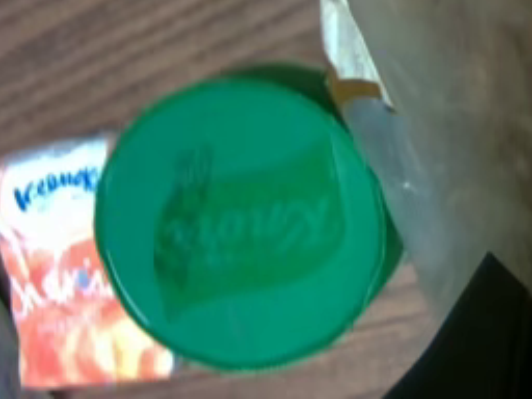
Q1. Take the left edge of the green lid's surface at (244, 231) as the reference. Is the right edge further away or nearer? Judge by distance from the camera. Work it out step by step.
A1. Normal (right, down, forward): [-0.44, 0.27, -0.86]
Result: nearer

